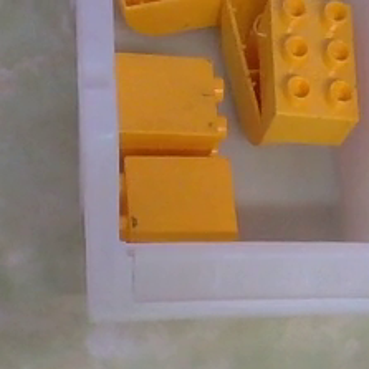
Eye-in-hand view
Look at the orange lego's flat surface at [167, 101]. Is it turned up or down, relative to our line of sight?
up
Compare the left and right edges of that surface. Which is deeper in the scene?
right
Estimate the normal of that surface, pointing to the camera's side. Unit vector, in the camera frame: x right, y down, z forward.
x=0.18, y=-0.44, z=-0.88
